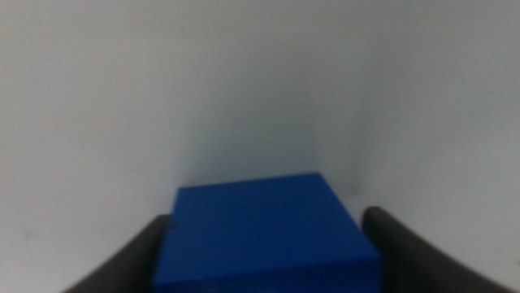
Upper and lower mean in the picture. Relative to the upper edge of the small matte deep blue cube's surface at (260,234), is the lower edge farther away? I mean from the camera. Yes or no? No
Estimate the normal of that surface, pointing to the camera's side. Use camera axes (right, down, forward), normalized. (0.01, -0.93, -0.36)
